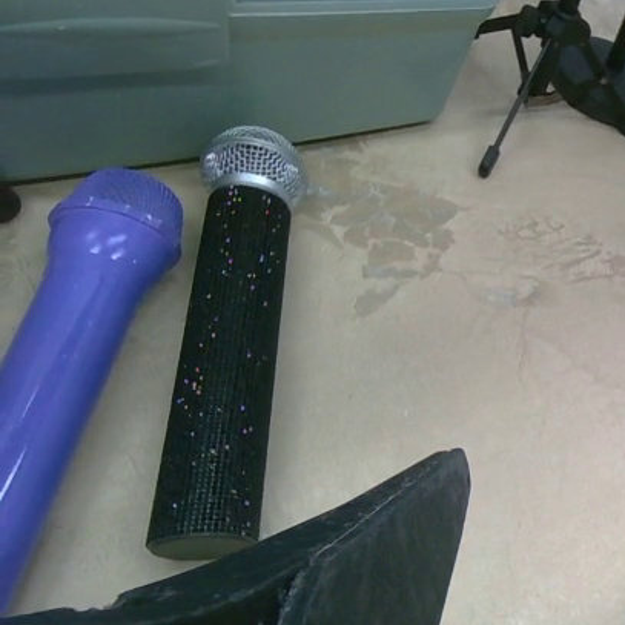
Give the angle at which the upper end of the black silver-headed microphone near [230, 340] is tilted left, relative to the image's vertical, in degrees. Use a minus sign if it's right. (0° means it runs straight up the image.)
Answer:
-7
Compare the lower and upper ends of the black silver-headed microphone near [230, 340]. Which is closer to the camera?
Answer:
Lower.
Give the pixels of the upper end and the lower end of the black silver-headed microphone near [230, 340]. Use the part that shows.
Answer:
[257, 127] and [205, 558]
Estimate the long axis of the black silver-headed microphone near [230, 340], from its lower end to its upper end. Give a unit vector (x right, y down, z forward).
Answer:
(0.06, -0.85, 0.53)
